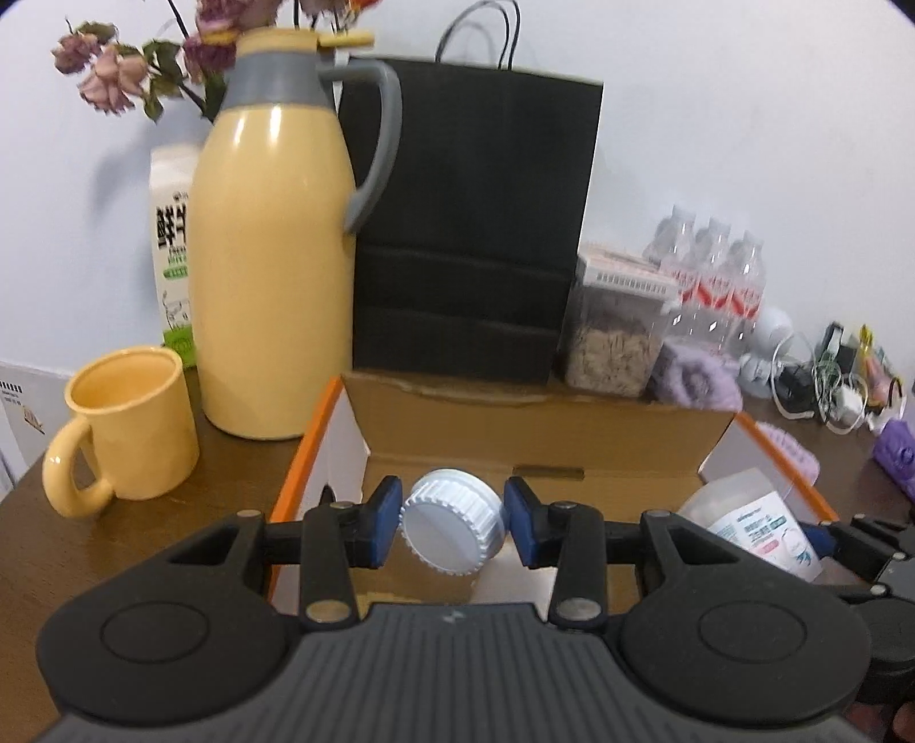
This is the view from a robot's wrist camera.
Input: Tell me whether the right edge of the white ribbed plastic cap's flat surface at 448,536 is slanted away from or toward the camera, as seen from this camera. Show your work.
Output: Normal (right, down, forward): [-0.34, 0.27, -0.90]
Result: toward
